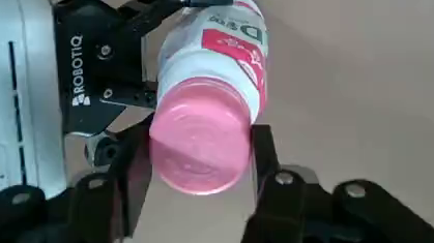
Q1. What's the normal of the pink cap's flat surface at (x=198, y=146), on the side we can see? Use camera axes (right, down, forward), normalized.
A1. (-0.02, 0.30, -0.95)

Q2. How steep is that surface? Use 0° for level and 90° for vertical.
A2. 8 degrees

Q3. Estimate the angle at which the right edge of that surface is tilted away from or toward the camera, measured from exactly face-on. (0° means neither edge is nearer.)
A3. toward by 4 degrees

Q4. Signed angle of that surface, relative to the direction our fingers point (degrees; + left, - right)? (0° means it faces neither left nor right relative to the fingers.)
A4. 0

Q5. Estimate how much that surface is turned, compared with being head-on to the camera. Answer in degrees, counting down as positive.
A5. 21

